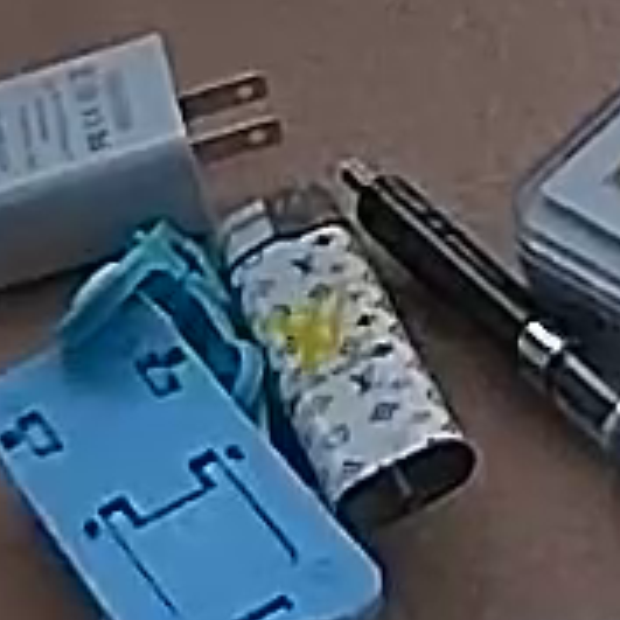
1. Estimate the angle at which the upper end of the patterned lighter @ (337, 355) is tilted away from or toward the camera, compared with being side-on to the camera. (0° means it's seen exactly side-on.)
away from the camera by 53 degrees
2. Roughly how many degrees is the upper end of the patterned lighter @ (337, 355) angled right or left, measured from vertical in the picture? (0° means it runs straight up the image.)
left by 25 degrees
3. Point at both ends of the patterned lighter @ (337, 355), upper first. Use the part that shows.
(261, 194) and (415, 516)
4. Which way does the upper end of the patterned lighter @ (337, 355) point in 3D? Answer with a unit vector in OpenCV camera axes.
x=-0.25, y=-0.53, z=0.81
